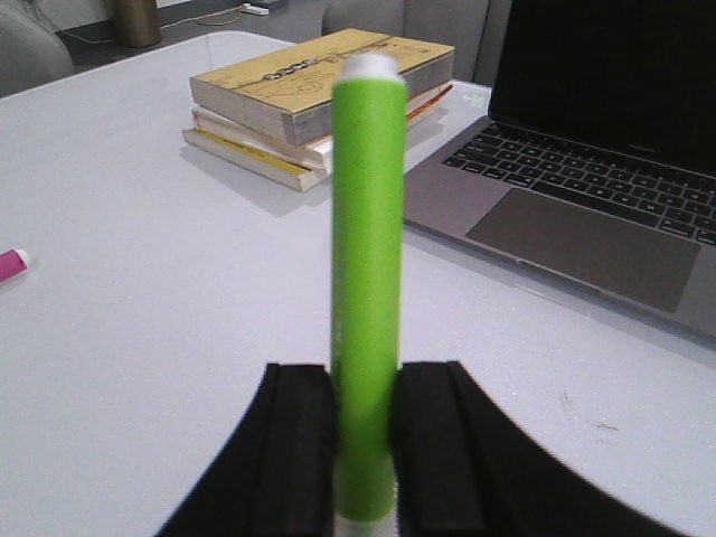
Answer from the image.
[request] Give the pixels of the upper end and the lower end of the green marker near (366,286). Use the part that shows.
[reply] (372,53) and (360,533)
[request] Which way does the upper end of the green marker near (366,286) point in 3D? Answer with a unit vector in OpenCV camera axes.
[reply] [0.02, -0.97, -0.23]
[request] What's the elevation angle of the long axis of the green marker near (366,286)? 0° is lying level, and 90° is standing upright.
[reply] 64°
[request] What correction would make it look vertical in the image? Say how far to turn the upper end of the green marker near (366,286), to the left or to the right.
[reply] Turn it 1° to the left
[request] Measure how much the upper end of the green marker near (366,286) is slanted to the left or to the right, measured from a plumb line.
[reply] 3° to the right
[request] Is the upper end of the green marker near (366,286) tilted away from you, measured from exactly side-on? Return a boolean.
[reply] False
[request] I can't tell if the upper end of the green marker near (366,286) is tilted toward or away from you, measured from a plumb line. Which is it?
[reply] Away from me
